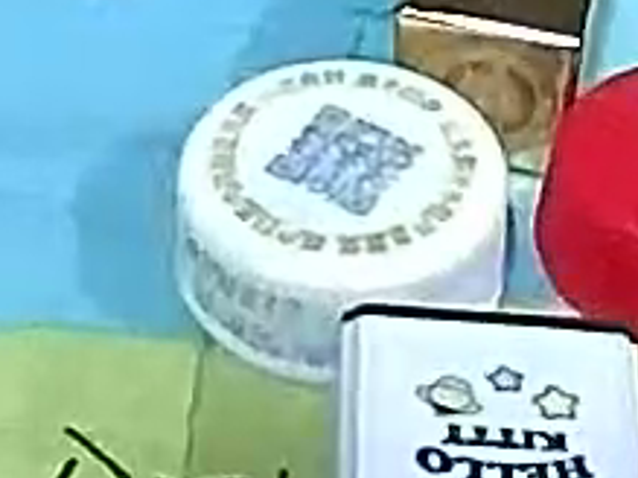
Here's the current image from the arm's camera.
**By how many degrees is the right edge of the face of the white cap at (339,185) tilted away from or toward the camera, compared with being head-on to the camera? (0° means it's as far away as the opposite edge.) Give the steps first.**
Normal (right, down, forward): [0.02, -0.65, -0.76]
Result: 2 deg away from the camera

